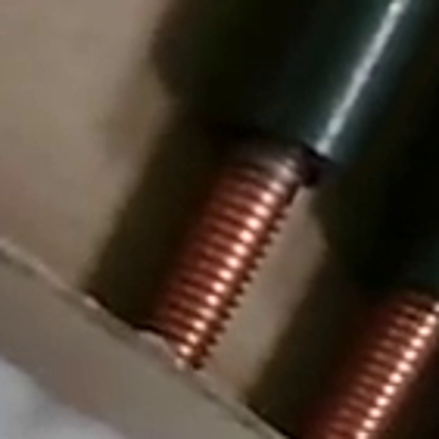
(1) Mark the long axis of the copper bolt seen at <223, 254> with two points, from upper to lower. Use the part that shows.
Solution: <280, 142> and <169, 359>
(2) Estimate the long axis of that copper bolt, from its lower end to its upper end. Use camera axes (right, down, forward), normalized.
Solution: [0.44, -0.87, 0.24]
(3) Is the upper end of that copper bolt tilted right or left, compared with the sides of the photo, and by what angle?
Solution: 27° right
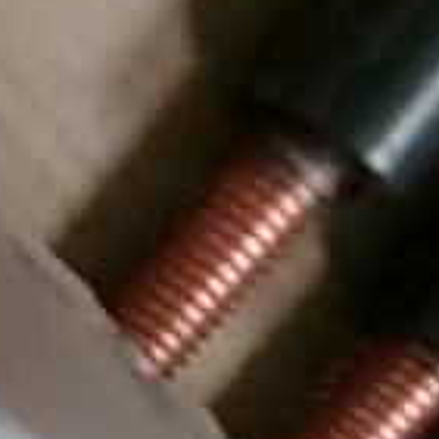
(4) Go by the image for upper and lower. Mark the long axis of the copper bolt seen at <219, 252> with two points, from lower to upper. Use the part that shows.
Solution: <129, 357> and <315, 139>
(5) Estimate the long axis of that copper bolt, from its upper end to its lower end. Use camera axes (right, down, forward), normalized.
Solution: [-0.61, 0.76, -0.24]
